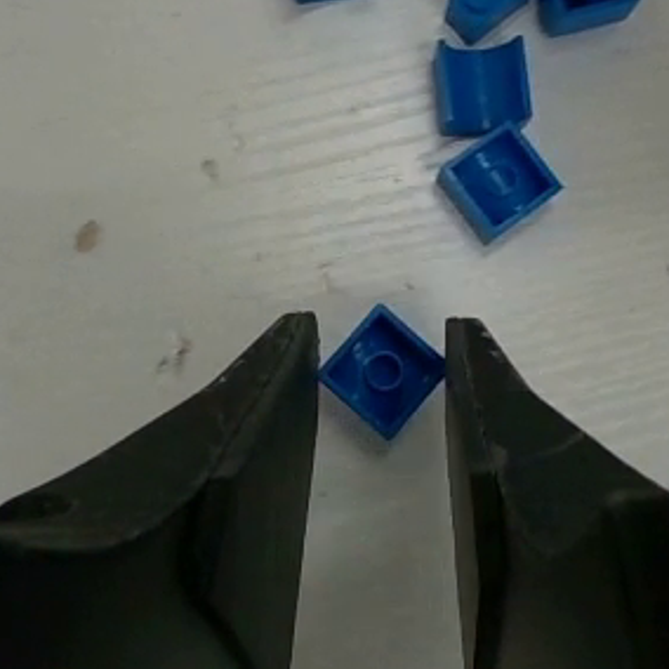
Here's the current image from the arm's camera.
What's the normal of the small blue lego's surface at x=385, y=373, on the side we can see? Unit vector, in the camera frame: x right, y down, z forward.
[0.04, -0.09, -0.99]
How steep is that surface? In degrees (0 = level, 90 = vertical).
3 degrees.
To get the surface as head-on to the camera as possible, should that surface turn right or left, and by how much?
Turn it 6 degrees left.
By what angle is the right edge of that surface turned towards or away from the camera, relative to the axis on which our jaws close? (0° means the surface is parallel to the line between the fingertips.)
9 degrees away.
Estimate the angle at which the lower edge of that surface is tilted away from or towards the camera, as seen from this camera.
3 degrees towards.
